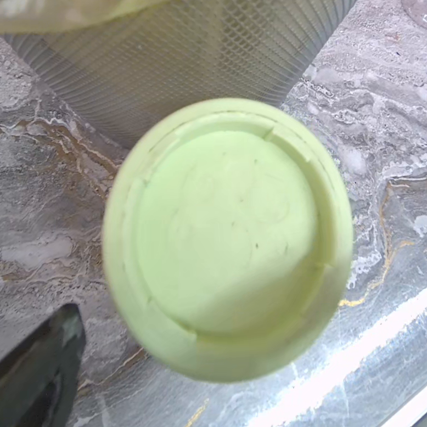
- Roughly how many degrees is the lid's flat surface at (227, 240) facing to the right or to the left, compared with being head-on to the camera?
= 5 degrees right
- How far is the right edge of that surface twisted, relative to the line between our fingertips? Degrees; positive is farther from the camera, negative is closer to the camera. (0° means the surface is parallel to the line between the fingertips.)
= 11
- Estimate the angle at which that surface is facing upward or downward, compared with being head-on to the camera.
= 1 degree up
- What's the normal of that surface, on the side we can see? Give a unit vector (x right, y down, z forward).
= [0.06, -0.08, -1.00]
